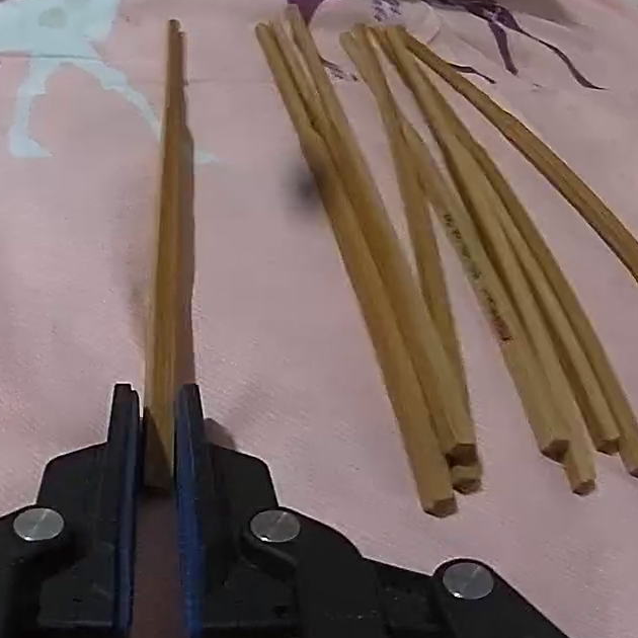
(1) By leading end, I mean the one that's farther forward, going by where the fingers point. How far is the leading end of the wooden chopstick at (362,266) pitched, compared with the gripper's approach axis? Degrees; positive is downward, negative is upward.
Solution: -30
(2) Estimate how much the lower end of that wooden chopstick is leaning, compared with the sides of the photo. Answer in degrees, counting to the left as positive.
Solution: -20
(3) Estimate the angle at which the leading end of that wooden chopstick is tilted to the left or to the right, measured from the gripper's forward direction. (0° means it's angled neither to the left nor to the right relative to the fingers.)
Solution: To the left by 3 degrees
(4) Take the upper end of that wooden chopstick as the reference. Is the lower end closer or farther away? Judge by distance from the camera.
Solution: Closer
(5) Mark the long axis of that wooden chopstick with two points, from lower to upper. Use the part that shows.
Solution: (440,516) and (261,23)
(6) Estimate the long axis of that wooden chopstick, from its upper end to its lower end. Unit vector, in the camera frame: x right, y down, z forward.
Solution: (0.22, 0.79, -0.58)
